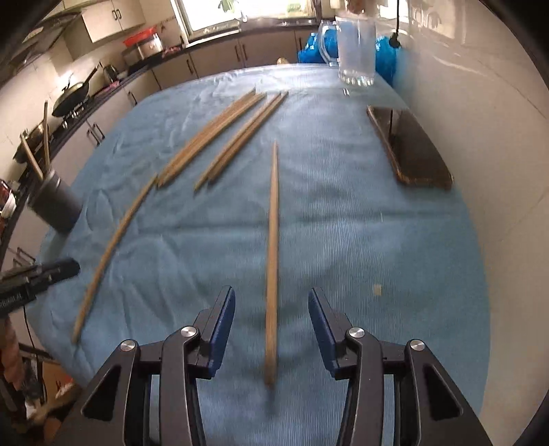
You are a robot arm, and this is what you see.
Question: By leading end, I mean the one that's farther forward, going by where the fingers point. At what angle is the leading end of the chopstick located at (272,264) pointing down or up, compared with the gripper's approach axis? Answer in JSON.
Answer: {"direction": "up", "degrees": 46}

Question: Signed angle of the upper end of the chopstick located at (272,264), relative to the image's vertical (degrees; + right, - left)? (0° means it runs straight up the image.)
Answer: 1

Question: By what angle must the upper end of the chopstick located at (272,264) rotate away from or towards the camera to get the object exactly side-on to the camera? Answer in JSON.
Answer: {"turn": "towards", "degrees": 32}

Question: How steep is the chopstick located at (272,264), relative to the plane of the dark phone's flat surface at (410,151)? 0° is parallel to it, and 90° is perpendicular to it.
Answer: 1°.

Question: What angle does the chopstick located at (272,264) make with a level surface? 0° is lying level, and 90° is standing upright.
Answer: 1°.

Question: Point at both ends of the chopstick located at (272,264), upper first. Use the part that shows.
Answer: (275,141) and (269,385)

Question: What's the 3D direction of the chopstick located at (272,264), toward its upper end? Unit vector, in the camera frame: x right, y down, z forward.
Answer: (0.02, -0.83, 0.55)

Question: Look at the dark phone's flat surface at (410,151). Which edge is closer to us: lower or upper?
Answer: Lower.

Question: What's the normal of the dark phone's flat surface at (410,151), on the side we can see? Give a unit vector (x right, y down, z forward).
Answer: (-0.19, -0.53, -0.83)

